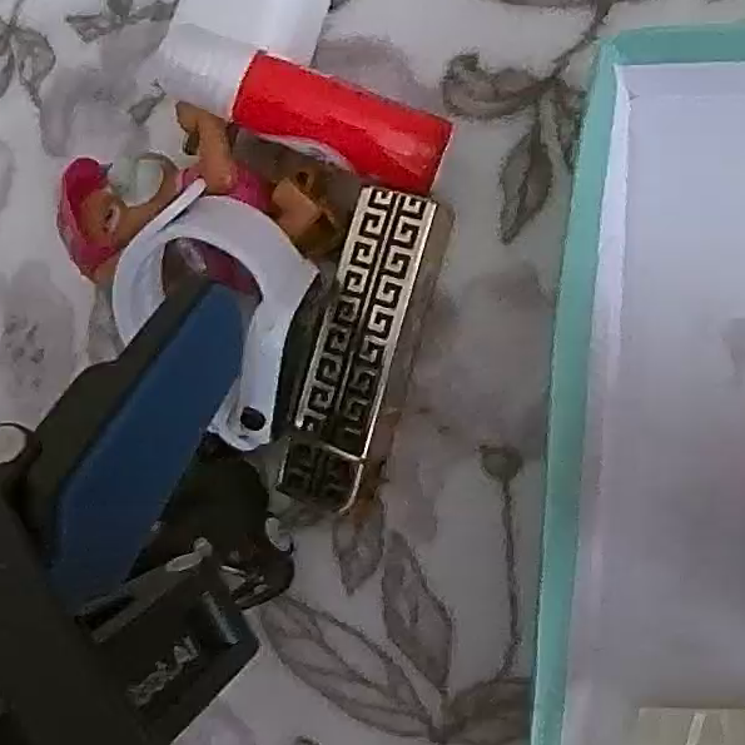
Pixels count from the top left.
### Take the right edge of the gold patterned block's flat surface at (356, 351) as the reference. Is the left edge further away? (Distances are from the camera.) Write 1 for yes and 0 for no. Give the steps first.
Normal (right, down, forward): [-0.37, -0.04, -0.93]
Result: 1

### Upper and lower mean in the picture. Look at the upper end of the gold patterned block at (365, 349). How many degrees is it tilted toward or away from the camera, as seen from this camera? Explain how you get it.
Ends: upper (412, 193); lower (321, 506)
Axis, lower to upper (right, down, forward): [0.29, -0.96, -0.07]
Result: toward by 2 degrees

